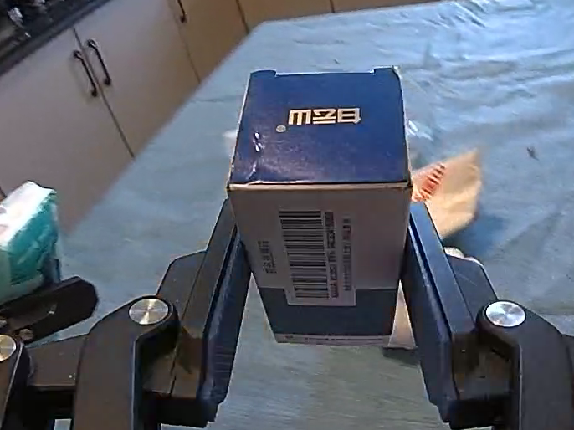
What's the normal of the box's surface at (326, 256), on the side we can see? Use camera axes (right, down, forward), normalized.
[-0.07, 0.79, -0.61]
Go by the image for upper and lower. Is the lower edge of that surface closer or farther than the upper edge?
farther
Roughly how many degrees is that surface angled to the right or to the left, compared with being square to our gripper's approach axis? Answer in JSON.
{"direction": "left", "degrees": 2}
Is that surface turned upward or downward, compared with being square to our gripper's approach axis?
down
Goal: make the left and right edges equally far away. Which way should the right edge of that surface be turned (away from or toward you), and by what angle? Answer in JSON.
{"turn": "away", "degrees": 2}
